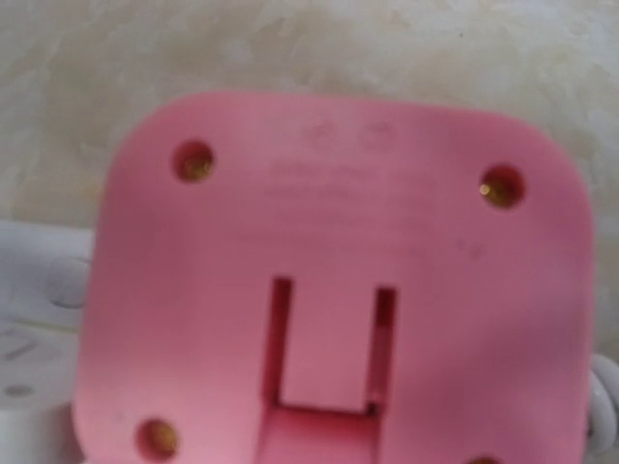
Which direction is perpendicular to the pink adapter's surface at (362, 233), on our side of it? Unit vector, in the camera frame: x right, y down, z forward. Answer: (-0.09, -0.18, -0.98)
